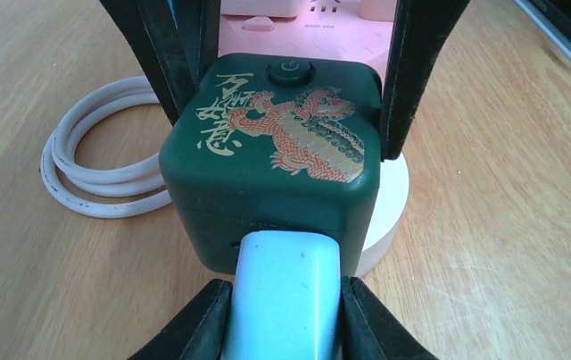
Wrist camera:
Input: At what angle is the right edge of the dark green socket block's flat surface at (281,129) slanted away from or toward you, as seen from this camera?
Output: Toward by 4 degrees.
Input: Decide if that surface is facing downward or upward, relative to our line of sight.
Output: Up.
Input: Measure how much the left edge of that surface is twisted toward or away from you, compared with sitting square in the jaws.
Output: Away by 2 degrees.
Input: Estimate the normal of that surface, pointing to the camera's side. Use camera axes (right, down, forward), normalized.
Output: x=-0.03, y=-0.63, z=-0.78
